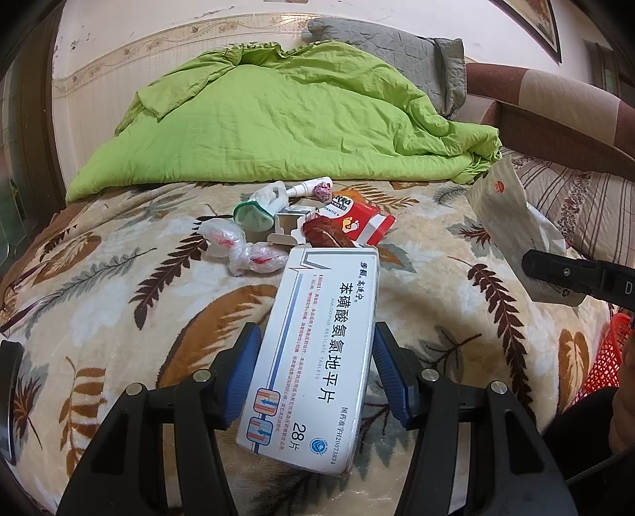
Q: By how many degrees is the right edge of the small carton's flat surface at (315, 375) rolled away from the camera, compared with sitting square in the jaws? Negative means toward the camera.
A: -14
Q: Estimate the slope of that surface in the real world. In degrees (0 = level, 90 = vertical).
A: 22 deg
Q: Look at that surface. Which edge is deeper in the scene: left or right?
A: left
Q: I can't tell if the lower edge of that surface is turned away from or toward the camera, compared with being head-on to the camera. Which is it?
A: toward
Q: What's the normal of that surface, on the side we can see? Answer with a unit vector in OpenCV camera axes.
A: x=-0.23, y=-0.62, z=-0.75
